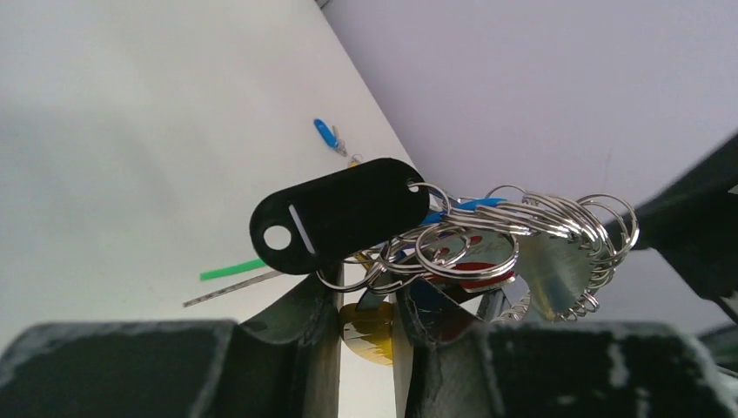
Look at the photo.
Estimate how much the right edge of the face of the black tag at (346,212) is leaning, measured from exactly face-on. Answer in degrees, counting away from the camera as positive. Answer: 13
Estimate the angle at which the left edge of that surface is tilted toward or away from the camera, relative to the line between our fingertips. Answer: 17° toward the camera
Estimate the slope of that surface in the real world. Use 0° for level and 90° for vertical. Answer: 44°
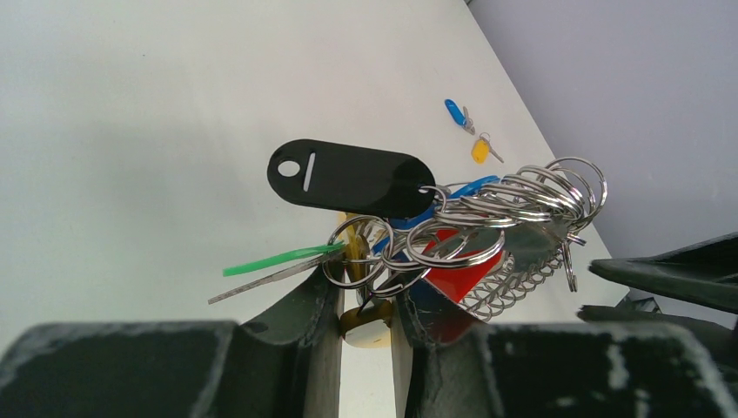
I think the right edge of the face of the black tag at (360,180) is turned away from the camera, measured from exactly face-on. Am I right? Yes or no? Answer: Yes
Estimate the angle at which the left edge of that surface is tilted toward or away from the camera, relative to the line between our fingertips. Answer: 11° toward the camera
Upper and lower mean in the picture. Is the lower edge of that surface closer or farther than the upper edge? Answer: Closer
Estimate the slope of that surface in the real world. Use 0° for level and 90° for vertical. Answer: 26°
